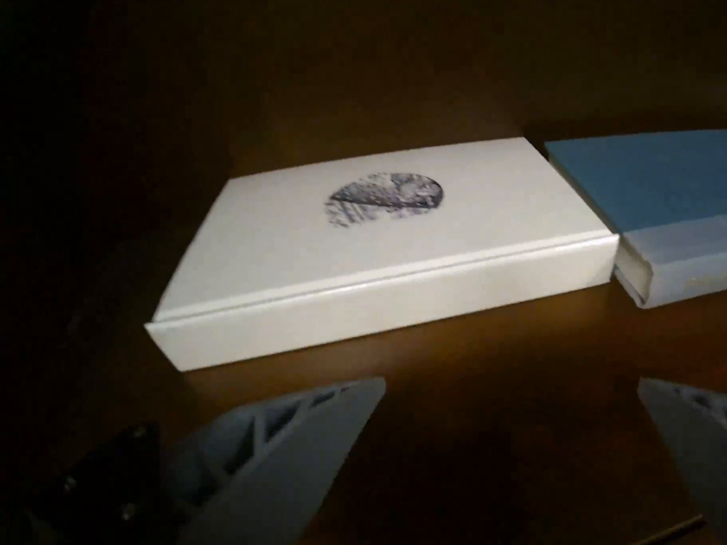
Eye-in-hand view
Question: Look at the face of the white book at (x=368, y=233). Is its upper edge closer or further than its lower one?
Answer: further

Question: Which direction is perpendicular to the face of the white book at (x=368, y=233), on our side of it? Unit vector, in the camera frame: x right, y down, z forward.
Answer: (-0.23, -0.77, -0.60)

